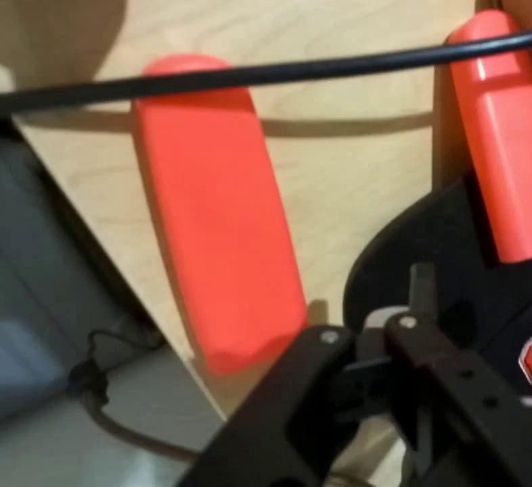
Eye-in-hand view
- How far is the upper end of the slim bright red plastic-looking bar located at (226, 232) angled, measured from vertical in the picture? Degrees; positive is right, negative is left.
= -13
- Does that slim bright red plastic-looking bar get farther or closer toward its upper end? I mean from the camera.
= closer
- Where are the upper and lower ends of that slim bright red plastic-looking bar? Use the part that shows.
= (194, 92) and (255, 365)
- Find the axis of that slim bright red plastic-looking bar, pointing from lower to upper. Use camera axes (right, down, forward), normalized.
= [-0.17, -0.92, -0.35]
